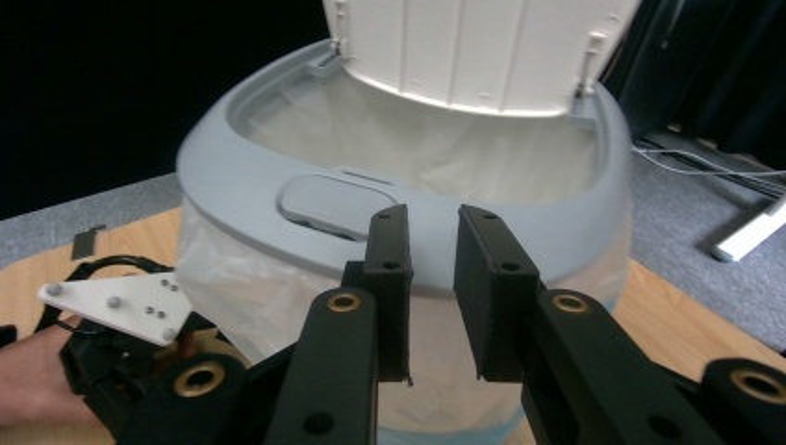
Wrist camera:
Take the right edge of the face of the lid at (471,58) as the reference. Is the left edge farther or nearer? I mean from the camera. Farther.
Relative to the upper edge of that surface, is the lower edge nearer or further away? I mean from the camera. Further away.
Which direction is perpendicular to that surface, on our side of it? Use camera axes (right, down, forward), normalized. [-0.38, 0.62, -0.69]
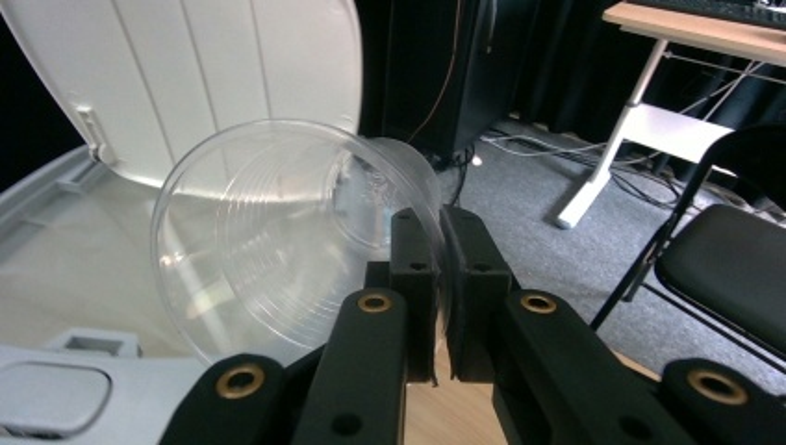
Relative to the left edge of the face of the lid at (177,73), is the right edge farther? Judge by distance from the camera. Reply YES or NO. NO
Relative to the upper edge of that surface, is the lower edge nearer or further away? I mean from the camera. Further away.
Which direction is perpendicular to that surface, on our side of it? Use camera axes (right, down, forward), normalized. [-0.07, 0.69, -0.72]
